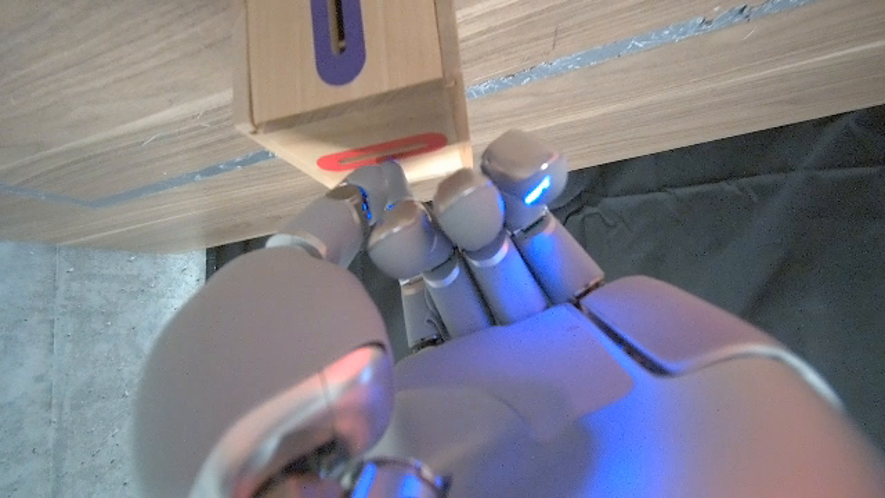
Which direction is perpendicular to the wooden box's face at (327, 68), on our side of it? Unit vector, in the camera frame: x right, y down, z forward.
(-0.15, -0.02, -0.99)
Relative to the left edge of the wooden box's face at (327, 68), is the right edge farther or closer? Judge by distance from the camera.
closer
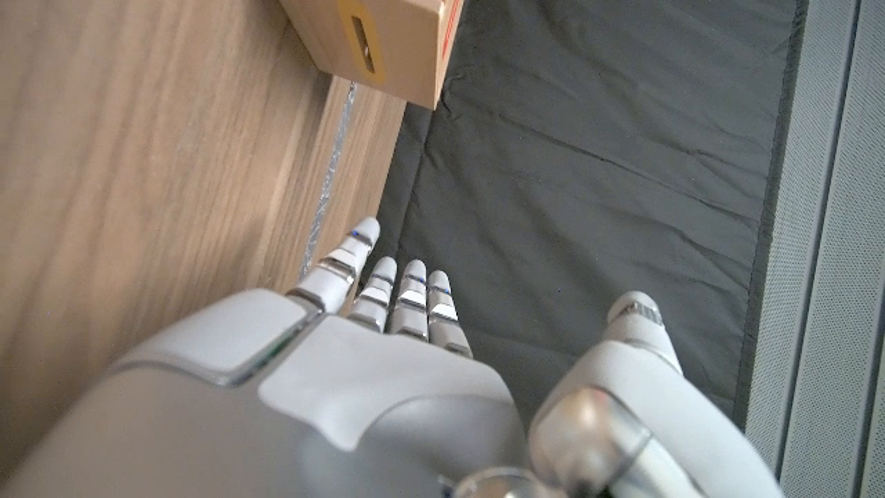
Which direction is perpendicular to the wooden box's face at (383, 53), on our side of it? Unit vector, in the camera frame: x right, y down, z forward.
(-0.29, 0.95, -0.08)
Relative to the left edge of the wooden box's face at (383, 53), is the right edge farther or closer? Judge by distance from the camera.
closer
